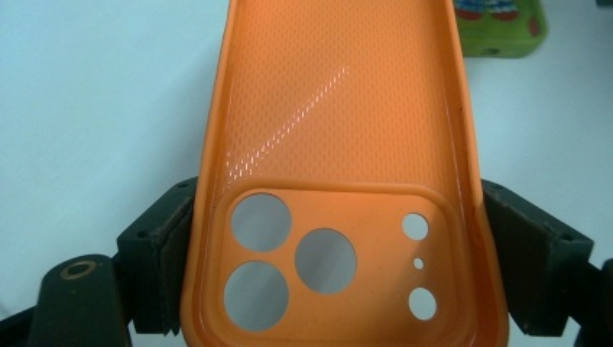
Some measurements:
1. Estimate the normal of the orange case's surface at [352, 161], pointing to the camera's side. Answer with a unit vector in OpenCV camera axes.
x=0.02, y=-0.35, z=-0.94
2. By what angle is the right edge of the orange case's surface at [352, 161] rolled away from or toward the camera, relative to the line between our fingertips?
1° away from the camera.
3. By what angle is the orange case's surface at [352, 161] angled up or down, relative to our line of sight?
23° up.
